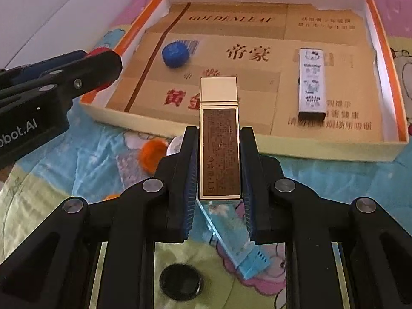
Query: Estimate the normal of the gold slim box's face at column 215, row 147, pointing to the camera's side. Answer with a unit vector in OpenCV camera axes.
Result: x=-0.08, y=-0.29, z=-0.95
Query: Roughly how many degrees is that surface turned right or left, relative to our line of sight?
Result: 3 degrees left
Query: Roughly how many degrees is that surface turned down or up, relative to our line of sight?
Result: 19 degrees up
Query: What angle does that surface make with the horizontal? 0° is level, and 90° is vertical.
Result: 12 degrees
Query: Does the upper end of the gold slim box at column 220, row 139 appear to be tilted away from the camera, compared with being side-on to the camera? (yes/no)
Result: Yes
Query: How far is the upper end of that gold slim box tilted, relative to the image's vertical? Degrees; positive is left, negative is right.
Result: 0
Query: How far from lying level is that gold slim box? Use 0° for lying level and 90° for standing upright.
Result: 9 degrees
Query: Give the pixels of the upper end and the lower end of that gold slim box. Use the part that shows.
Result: column 219, row 76 and column 220, row 201
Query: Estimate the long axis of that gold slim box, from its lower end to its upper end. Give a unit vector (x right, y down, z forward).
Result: x=0.02, y=-0.96, z=0.30
